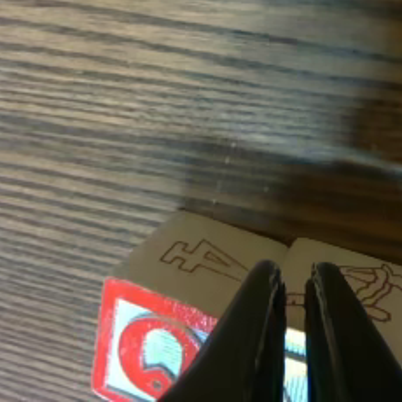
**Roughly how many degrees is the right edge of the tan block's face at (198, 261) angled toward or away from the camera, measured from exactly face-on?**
away by 7 degrees

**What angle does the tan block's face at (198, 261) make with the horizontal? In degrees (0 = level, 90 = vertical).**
86 degrees

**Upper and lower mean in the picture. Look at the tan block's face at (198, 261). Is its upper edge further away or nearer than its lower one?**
further away

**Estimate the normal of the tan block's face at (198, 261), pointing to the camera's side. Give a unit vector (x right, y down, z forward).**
[0.09, -0.84, -0.53]

